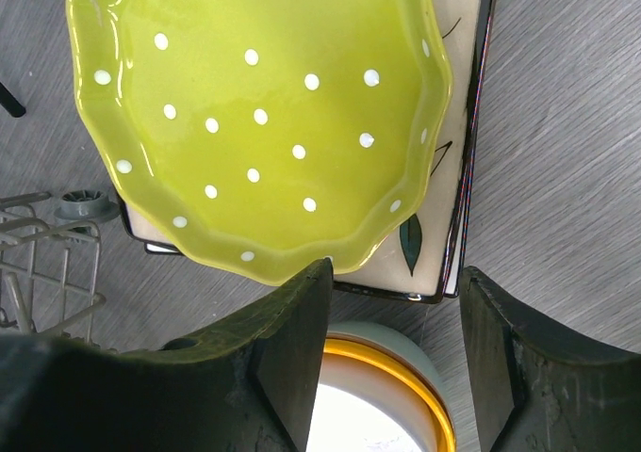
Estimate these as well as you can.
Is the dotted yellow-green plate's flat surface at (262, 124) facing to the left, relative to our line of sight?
Yes
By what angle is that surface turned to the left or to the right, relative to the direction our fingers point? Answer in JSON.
{"direction": "left", "degrees": 16}
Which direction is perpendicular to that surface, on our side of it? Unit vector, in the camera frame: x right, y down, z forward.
[-0.41, 0.32, -0.85]
